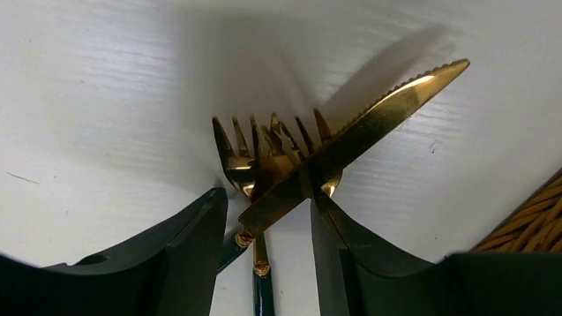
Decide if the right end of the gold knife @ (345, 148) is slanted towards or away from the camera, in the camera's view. Towards
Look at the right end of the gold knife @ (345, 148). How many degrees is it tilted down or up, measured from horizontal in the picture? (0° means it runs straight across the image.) Up by 39°
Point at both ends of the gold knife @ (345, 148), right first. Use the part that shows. (462, 54) and (240, 231)
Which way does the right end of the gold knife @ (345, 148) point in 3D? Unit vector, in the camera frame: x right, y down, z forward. x=0.70, y=-0.60, z=-0.39
